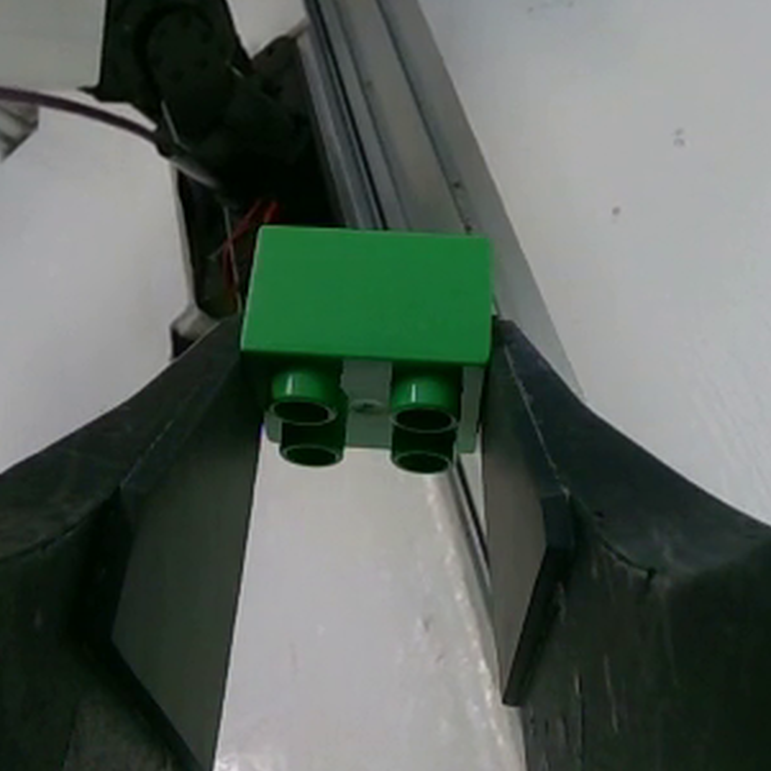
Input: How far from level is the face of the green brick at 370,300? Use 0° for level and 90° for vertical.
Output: 39°
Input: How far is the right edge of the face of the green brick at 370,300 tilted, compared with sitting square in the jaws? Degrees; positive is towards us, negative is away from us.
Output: -2
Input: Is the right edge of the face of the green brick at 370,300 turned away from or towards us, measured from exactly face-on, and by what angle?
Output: towards us by 1°
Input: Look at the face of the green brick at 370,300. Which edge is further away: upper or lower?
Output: the upper edge
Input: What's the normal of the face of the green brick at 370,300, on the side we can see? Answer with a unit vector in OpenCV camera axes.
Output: [0.00, -0.31, -0.95]
